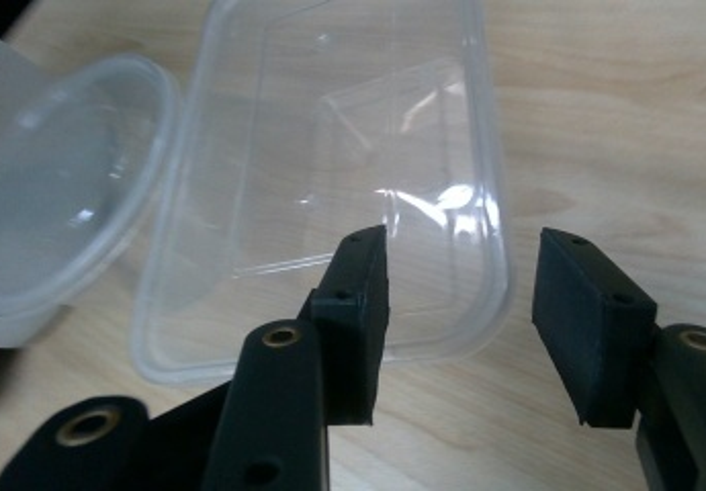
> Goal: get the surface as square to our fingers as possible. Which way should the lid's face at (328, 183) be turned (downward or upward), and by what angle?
turn it down by 41°
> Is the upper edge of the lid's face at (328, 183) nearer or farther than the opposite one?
farther
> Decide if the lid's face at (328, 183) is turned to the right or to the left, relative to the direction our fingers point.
left
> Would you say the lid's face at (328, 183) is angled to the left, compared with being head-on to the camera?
yes
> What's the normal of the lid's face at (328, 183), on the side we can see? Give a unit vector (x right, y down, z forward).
(-0.47, -0.37, -0.80)
